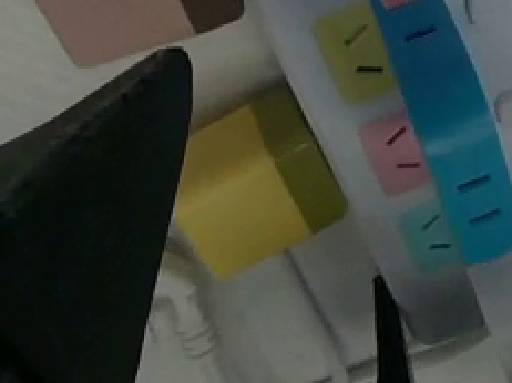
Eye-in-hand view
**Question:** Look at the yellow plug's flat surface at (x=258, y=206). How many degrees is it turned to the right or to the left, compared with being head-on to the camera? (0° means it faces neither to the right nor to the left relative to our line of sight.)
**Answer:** right by 10 degrees

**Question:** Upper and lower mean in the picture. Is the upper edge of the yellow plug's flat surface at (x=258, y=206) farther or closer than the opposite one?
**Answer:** closer

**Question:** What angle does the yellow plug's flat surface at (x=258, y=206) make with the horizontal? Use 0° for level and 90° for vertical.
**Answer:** 3 degrees

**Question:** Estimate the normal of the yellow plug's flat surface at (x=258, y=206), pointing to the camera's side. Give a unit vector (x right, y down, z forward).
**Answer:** (0.12, 0.70, -0.70)

